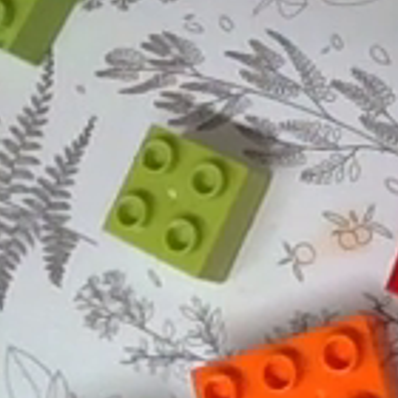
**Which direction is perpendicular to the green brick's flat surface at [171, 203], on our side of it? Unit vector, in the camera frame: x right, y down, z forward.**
x=-0.37, y=-0.15, z=-0.91

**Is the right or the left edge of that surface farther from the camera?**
left

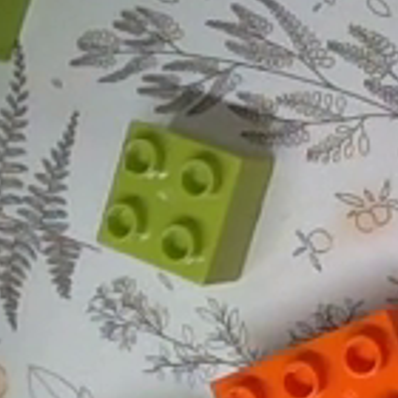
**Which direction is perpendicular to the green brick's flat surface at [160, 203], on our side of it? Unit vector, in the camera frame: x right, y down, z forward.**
x=-0.46, y=-0.02, z=-0.89

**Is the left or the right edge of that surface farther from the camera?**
left

